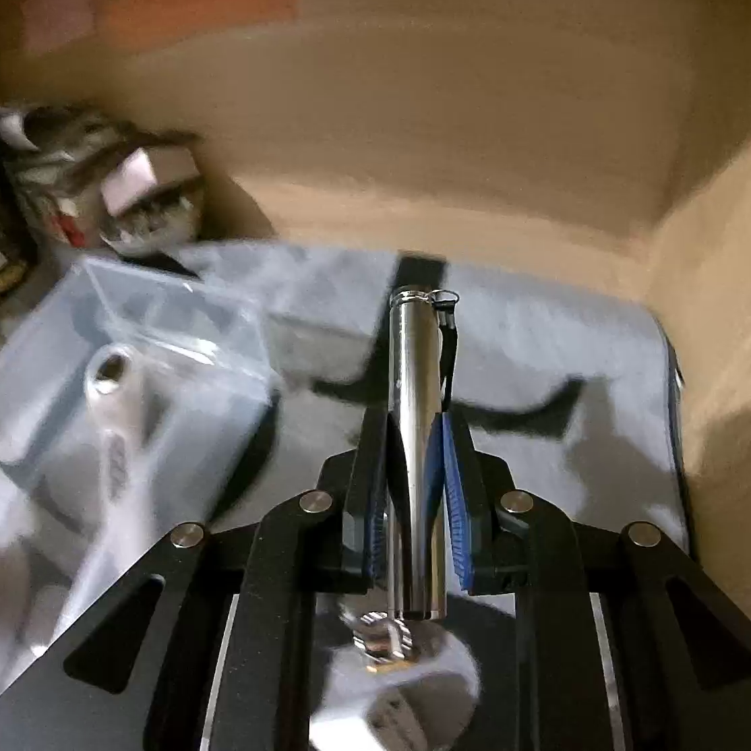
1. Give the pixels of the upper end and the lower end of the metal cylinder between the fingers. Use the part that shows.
(416,288) and (413,619)
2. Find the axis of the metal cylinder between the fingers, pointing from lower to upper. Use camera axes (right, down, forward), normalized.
[0.04, -0.94, 0.34]
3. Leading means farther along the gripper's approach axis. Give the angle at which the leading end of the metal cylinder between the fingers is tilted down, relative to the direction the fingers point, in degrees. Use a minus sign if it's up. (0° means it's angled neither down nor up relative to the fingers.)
-48
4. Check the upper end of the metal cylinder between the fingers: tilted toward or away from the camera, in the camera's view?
Away.
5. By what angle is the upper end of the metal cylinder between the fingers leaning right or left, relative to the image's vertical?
Right by 1°.
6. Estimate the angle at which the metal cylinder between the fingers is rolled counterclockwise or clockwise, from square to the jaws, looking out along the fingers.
Clockwise by 1°.
